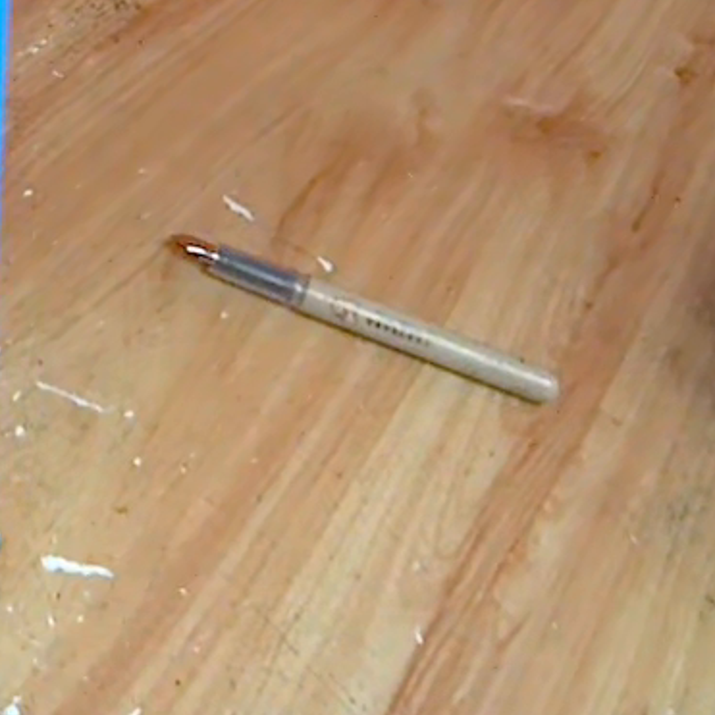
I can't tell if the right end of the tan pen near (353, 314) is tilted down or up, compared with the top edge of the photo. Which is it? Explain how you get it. Ends: right (556, 393); left (172, 244)
Result: down
